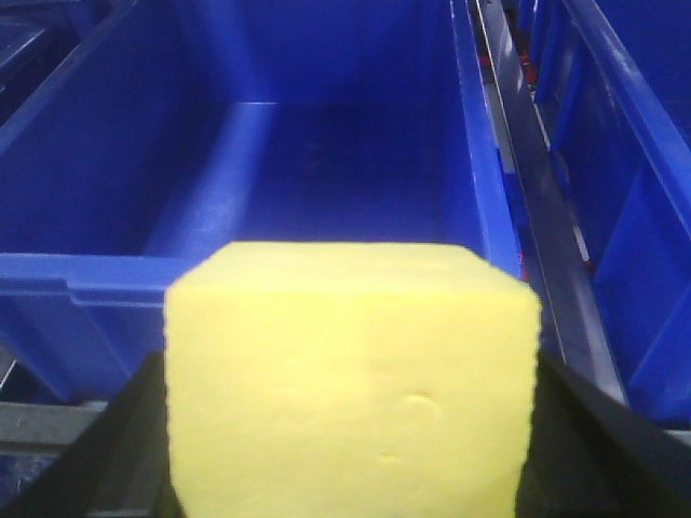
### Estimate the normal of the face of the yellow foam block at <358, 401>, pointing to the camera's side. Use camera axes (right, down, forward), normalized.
(0.01, 0.24, -0.97)

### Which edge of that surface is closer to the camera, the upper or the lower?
Upper

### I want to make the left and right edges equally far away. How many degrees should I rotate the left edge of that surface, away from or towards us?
Turn it 2° away from us

